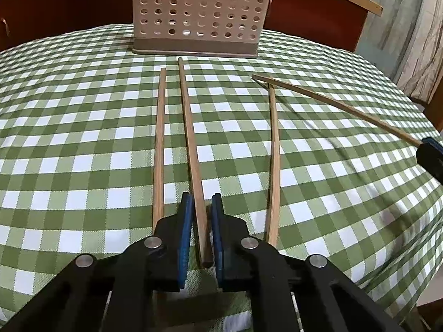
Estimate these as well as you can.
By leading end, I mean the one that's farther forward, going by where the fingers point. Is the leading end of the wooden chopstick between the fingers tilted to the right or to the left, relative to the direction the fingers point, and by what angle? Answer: Left by 8 degrees
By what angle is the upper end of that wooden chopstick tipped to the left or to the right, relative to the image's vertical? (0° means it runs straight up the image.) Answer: Left by 8 degrees
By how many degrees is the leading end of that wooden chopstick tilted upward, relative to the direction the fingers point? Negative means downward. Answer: 31
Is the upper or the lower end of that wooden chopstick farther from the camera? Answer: Upper
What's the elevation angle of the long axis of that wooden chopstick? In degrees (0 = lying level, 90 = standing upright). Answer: 0 degrees
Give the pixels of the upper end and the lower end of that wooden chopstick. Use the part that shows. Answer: (180, 57) and (208, 266)
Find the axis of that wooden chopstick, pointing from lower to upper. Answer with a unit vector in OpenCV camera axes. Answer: (-0.18, -0.77, 0.61)
